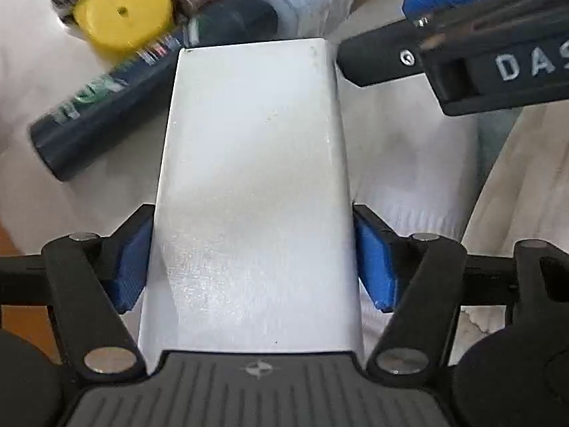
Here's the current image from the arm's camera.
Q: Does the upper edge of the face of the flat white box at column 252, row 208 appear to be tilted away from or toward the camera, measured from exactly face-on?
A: away from the camera
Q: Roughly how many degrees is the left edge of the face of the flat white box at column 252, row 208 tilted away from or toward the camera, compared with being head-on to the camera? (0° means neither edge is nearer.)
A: 8 deg away from the camera
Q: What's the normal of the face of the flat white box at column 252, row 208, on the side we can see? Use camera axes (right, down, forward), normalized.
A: x=-0.07, y=-0.41, z=-0.91
